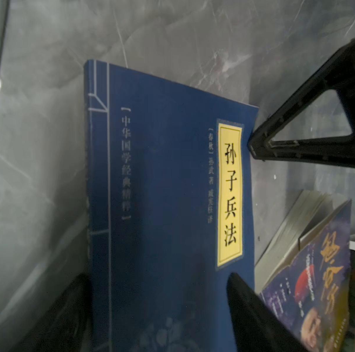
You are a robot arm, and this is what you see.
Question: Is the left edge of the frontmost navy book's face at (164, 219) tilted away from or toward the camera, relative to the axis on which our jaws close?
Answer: Toward the camera

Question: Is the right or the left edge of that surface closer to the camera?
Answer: The left edge

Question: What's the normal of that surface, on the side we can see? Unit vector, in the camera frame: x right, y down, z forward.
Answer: (0.64, 0.03, -0.77)

